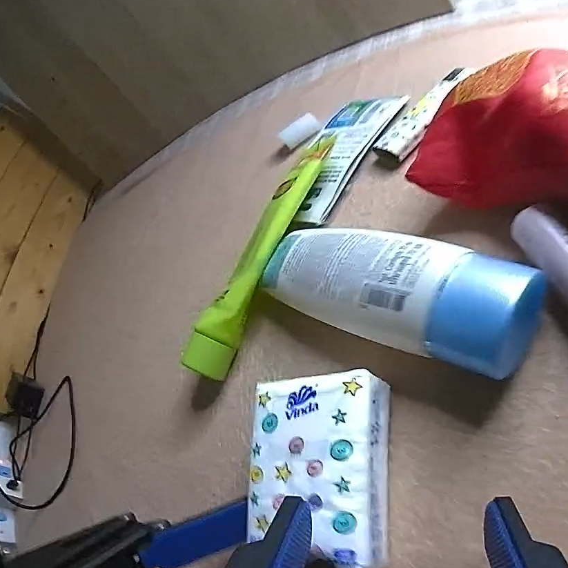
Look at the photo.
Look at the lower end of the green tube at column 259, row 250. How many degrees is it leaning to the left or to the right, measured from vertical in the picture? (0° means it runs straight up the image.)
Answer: 29 deg to the left
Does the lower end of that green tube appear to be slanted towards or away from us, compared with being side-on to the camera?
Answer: towards us
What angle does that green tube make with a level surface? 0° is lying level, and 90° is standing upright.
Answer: 1 deg
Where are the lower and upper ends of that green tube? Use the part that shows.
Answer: column 199, row 373 and column 330, row 133
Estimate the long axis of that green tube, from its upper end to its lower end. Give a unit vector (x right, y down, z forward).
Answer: x=-0.43, y=0.87, z=-0.23
